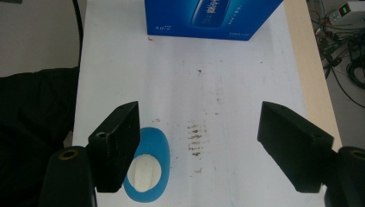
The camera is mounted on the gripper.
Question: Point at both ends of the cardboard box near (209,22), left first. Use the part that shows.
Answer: (146,21) and (277,23)

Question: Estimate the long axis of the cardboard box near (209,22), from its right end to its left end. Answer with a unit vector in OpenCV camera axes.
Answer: [-1.00, 0.00, -0.03]

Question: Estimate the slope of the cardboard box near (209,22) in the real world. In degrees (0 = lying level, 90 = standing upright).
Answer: 5 deg

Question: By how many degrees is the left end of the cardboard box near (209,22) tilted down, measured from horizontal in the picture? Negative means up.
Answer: -1

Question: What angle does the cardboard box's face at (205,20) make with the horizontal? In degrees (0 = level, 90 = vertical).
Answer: 89 deg

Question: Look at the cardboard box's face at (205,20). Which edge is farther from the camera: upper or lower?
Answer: Lower

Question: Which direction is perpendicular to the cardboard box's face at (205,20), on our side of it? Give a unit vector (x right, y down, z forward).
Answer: [0.01, 0.97, -0.23]

